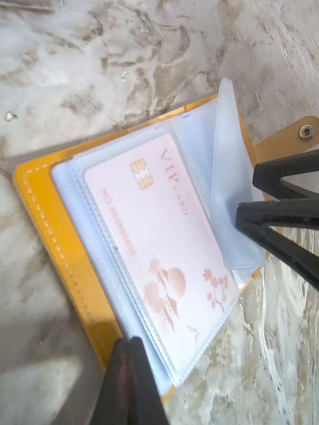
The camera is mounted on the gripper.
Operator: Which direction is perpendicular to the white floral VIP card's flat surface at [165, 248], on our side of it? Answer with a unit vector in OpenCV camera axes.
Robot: [0.67, -0.17, -0.72]
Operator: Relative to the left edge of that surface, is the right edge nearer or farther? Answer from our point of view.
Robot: Farther
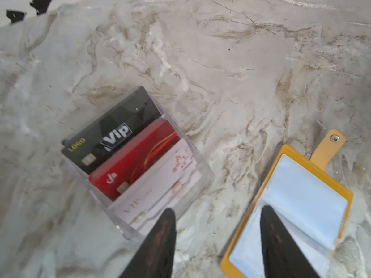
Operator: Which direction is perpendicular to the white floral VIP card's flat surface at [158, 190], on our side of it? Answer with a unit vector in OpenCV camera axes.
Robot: [0.42, 0.29, -0.86]
